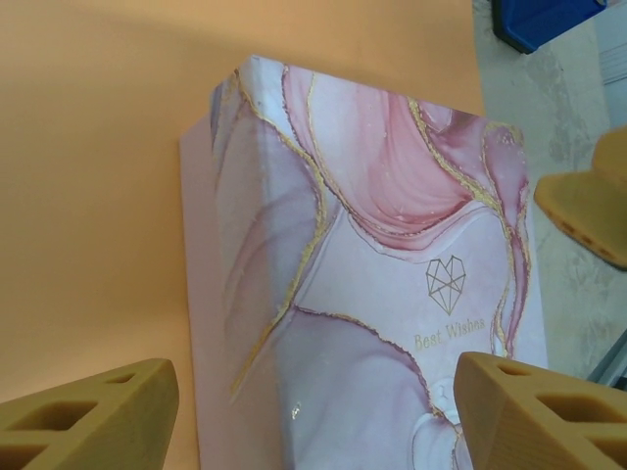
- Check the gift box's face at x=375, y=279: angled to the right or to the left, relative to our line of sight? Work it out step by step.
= Normal (right, down, forward): [0.62, -0.08, -0.78]
Result: Right.
